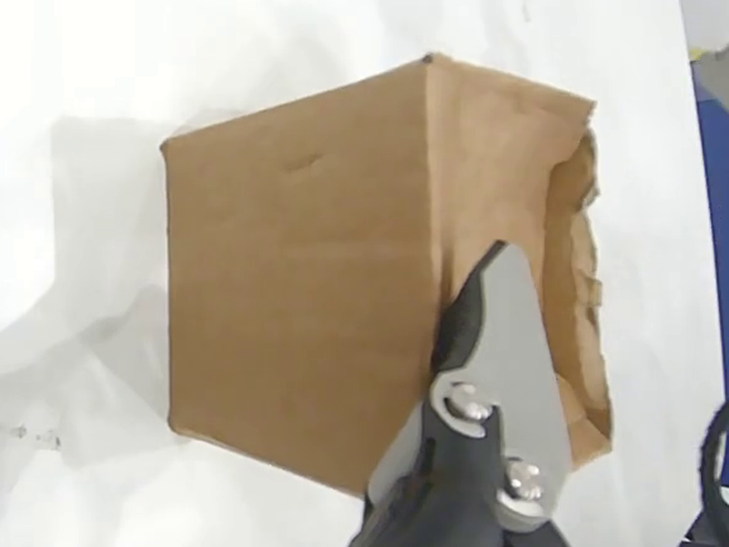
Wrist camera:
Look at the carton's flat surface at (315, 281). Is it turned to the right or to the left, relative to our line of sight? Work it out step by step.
Normal (right, down, forward): [-0.58, 0.07, -0.81]
Result: To the left
